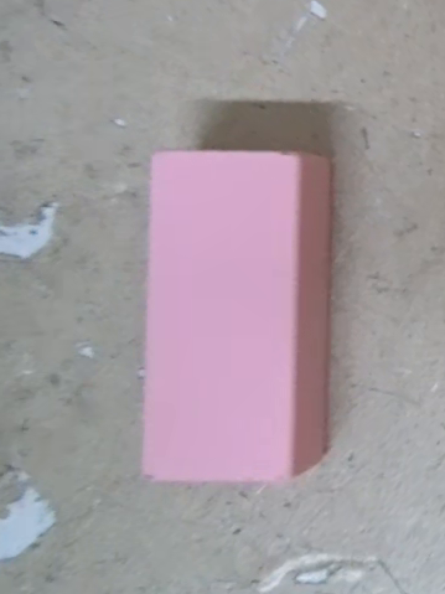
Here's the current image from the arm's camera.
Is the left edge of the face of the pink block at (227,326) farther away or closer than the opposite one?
Farther away.

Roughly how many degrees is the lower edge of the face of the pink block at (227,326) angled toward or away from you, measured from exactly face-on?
Away by 5 degrees.

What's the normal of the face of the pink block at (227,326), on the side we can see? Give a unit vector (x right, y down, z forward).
x=-0.49, y=0.05, z=-0.87

